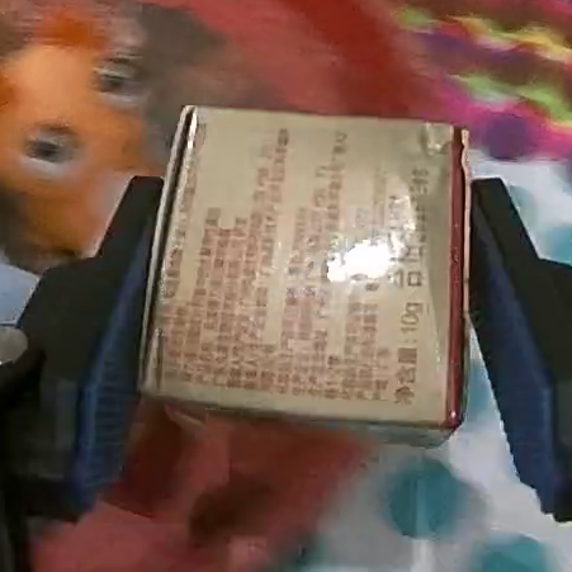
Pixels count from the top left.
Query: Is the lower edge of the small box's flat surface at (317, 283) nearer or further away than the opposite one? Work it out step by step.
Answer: Normal (right, down, forward): [-0.05, -0.26, -0.96]
Result: Nearer.
